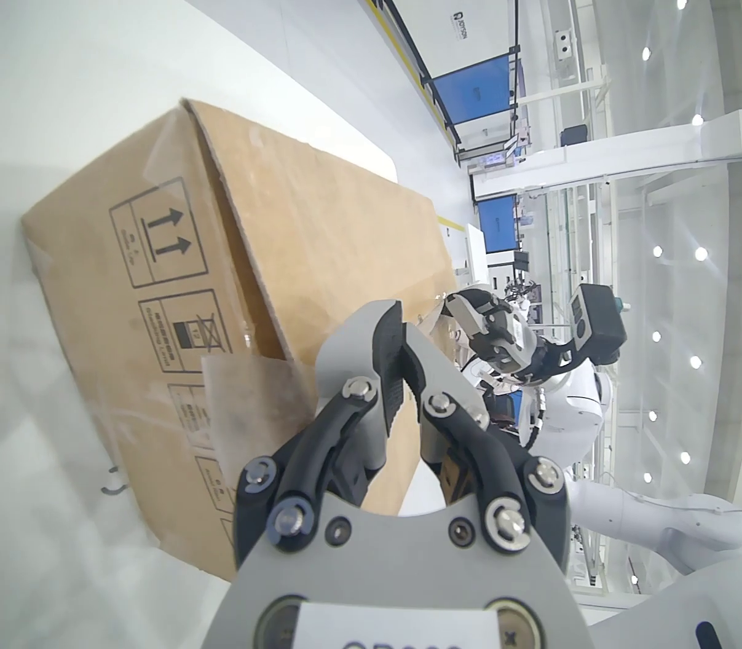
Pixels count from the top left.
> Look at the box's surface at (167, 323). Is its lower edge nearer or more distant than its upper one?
more distant
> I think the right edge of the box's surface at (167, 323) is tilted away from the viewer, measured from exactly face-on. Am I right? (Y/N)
N
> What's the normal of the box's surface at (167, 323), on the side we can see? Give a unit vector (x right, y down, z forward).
(-0.42, 0.23, -0.88)
